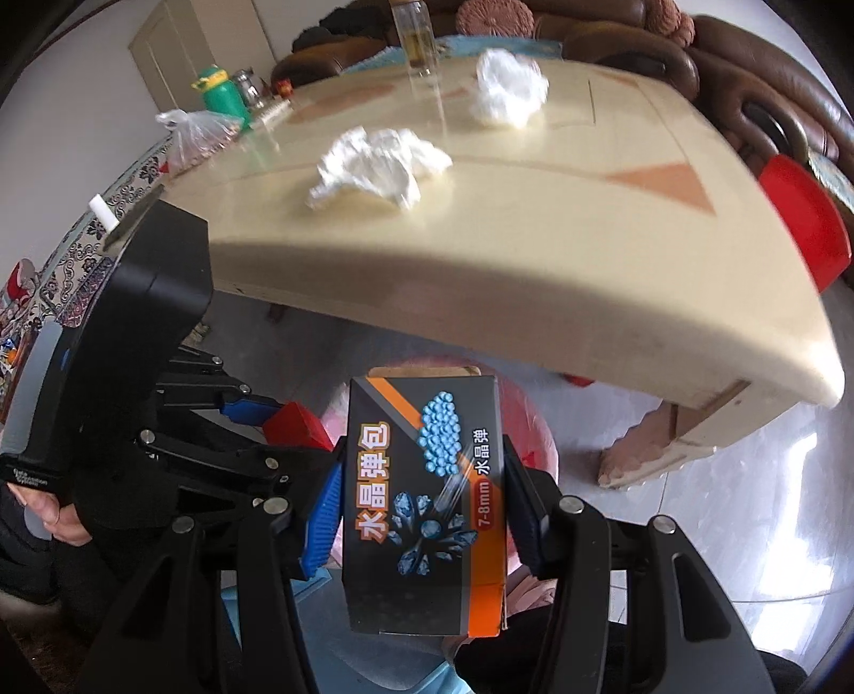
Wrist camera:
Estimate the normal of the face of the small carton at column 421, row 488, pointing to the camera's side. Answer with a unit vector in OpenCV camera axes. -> [-0.06, -0.47, -0.88]
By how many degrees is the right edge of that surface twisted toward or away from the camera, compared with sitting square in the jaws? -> Toward by 4 degrees
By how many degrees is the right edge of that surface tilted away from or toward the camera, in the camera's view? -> Toward by 4 degrees
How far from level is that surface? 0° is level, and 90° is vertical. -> 8 degrees
